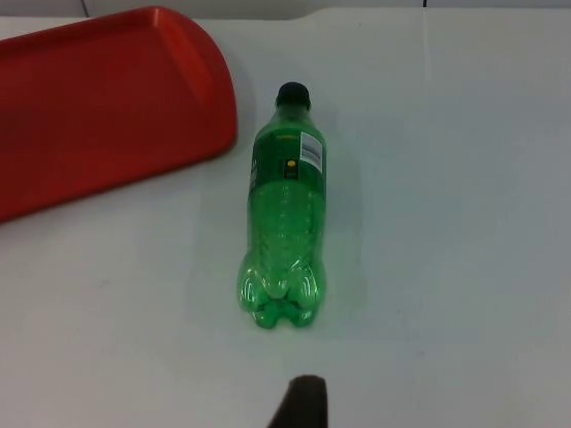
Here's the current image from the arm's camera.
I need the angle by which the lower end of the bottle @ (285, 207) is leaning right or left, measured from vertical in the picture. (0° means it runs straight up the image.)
left by 3 degrees
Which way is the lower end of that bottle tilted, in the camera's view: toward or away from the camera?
toward
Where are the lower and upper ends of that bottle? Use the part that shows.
(279, 328) and (292, 82)
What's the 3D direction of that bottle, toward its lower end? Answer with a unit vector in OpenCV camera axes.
(-0.04, 0.80, -0.60)
